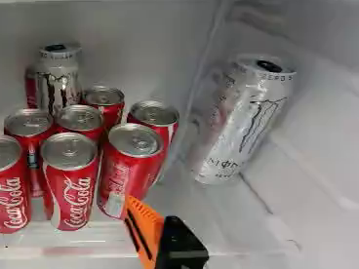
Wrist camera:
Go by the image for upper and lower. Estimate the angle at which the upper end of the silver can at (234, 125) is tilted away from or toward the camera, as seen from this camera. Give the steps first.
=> Ends: upper (271, 56); lower (203, 183)
Axis, lower to upper (right, down, forward): [0.27, -0.82, -0.50]
Result: 27° toward
